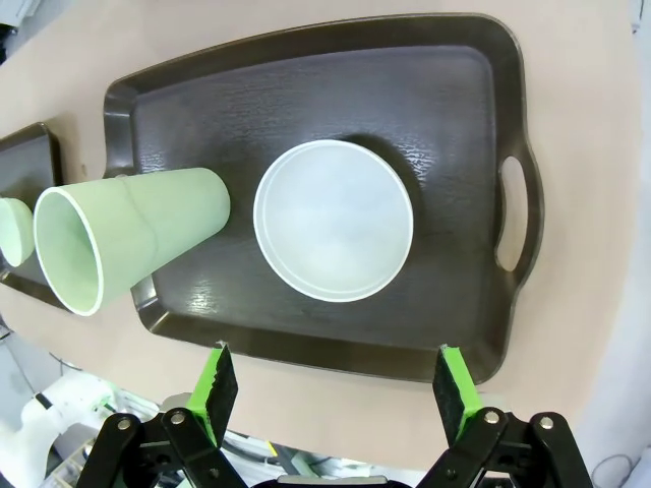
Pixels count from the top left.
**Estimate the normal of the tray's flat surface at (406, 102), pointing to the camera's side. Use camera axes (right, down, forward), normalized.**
[-0.32, 0.29, -0.90]

